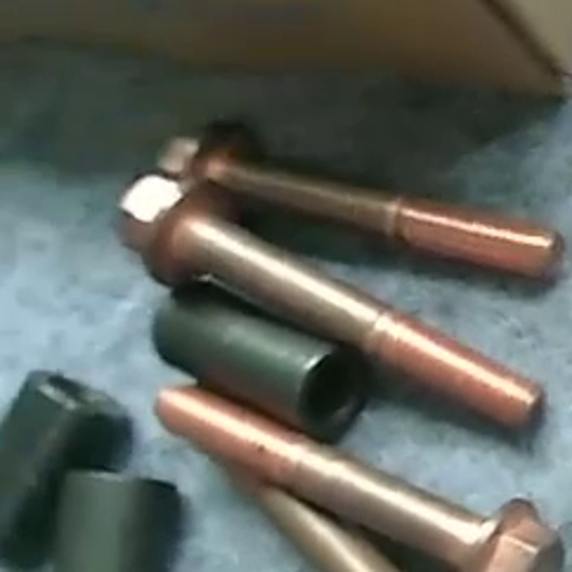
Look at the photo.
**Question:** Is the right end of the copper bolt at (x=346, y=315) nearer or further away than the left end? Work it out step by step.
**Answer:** Ends: right (x=540, y=413); left (x=121, y=200)
Axis, left to right (right, down, forward): x=0.80, y=0.42, z=-0.43
Result: nearer

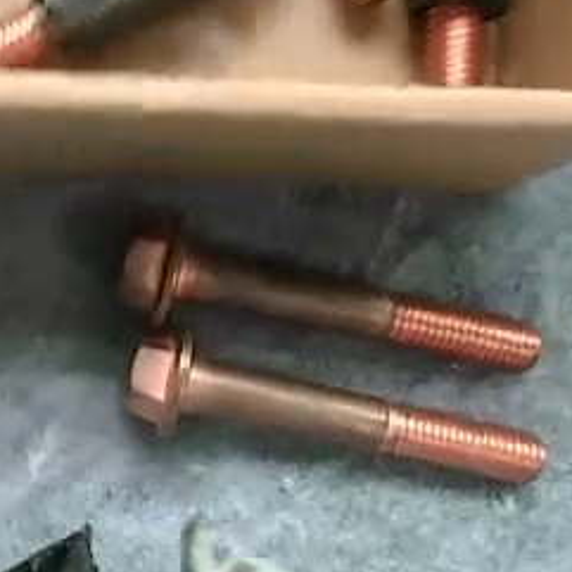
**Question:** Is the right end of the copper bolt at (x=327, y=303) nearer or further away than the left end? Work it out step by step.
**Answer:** Ends: right (x=541, y=350); left (x=125, y=259)
Axis, left to right (right, down, forward): x=0.96, y=0.22, z=0.20
Result: further away

